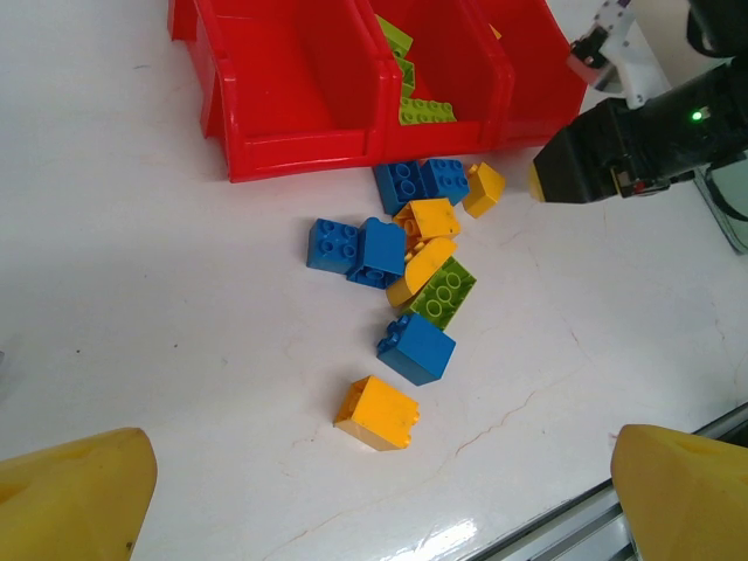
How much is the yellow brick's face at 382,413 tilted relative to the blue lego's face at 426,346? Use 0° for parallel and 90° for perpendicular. 2°
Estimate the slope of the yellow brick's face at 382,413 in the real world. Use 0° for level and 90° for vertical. 2°
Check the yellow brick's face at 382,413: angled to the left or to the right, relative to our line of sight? Right
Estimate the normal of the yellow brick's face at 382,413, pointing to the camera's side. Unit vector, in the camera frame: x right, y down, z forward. (0.38, -0.33, -0.86)
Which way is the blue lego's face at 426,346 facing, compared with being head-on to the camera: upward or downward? Up
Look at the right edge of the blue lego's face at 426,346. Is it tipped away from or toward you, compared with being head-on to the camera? Away
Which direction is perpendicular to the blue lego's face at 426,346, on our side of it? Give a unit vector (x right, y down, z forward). (0.42, -0.33, -0.84)
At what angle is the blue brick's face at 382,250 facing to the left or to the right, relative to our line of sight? 29° right
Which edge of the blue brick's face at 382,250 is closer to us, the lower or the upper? Lower
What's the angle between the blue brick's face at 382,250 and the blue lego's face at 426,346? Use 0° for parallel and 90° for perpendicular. 1°
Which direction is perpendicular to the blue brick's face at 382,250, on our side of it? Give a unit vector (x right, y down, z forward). (0.43, -0.34, -0.84)
